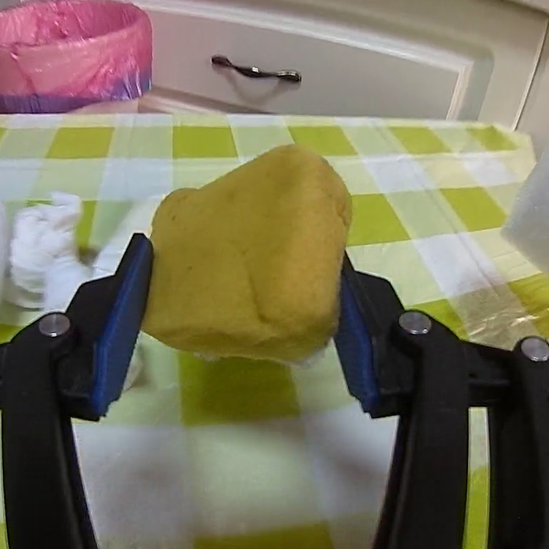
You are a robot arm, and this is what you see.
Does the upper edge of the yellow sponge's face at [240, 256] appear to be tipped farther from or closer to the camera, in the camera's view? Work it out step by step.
Normal (right, down, forward): (-0.45, -0.35, -0.82)
Result: Farther from the camera.
